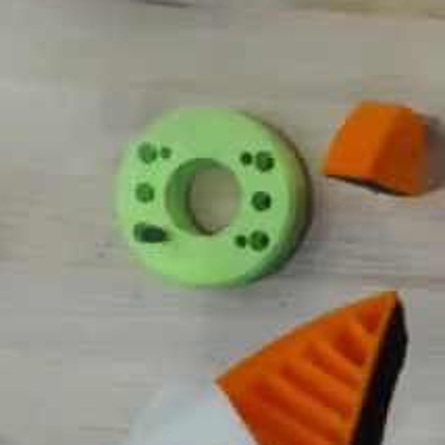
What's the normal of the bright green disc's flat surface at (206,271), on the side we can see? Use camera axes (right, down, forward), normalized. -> x=-0.44, y=-0.04, z=-0.90
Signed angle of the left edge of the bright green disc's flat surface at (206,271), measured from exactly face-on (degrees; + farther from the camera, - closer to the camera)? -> 27
